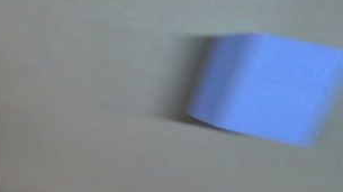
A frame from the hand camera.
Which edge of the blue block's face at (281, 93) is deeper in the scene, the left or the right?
the right edge
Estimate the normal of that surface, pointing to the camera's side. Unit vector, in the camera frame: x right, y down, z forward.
x=0.27, y=0.13, z=-0.95
